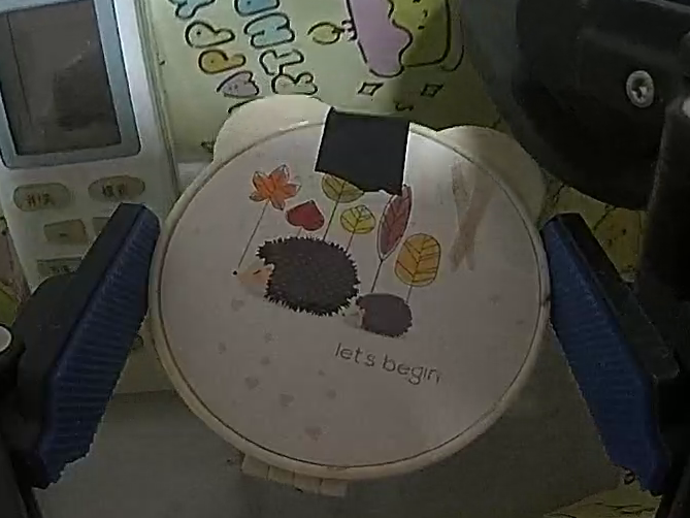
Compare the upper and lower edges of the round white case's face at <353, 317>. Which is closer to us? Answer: The lower edge
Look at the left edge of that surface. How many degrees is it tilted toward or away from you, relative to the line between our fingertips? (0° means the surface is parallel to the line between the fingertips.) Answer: Away from me by 1 deg
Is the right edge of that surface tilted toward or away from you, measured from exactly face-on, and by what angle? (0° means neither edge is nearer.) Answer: 0 deg
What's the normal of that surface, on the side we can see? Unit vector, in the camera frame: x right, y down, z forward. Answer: x=-0.01, y=-0.34, z=-0.94
